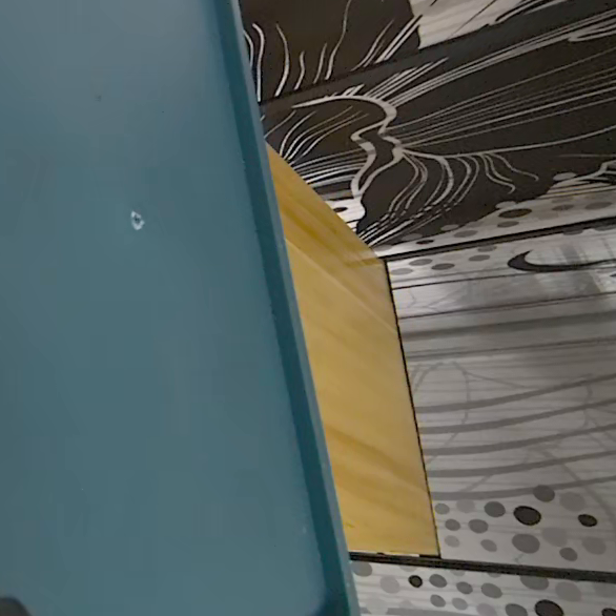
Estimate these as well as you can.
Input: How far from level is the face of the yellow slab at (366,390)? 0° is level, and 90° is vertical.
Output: 2°
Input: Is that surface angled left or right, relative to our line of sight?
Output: Right
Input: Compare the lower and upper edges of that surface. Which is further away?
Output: Upper
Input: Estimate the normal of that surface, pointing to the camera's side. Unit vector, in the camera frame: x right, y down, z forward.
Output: x=0.95, y=-0.19, z=-0.24
